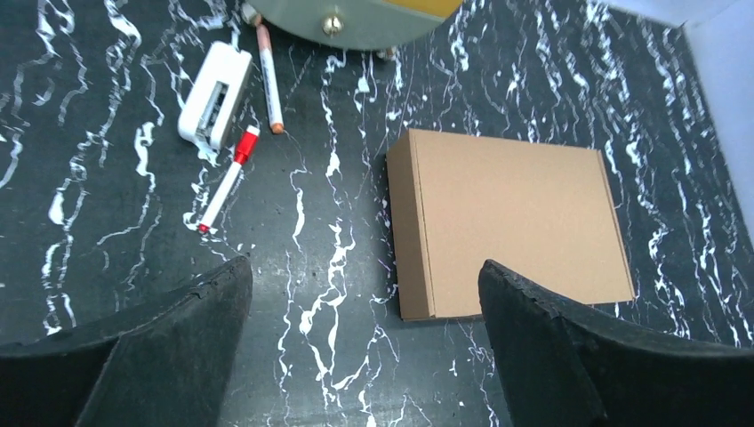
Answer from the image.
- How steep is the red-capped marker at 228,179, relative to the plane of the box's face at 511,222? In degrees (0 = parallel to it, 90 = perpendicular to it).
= 4°
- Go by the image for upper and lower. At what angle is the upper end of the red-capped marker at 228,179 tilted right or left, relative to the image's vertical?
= right by 28°
